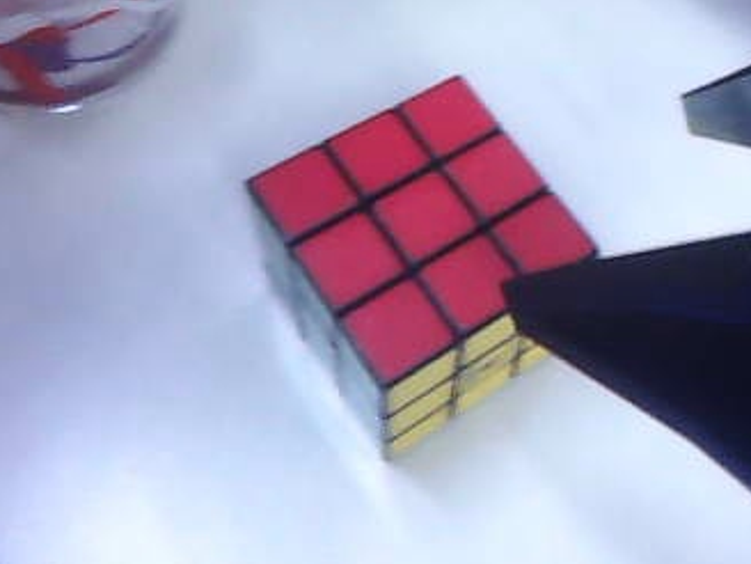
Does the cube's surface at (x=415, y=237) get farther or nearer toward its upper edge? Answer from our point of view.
Farther.
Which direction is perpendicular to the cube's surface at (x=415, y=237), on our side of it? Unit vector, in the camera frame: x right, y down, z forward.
[-0.01, -0.40, -0.92]
